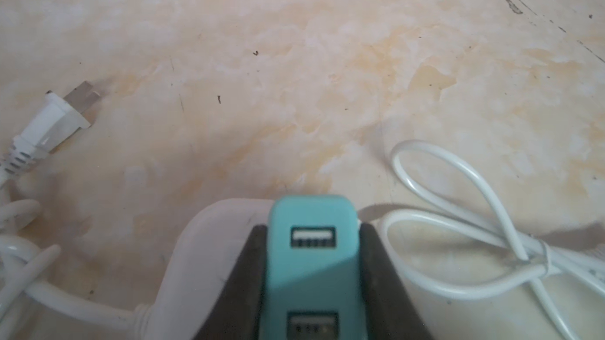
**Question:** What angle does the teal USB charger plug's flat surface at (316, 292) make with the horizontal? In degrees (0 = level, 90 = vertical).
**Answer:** 17 degrees

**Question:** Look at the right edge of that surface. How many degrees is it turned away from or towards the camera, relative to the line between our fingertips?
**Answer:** towards the camera by 1 degree

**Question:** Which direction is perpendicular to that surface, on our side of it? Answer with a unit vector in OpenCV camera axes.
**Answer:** x=-0.03, y=-0.09, z=-1.00

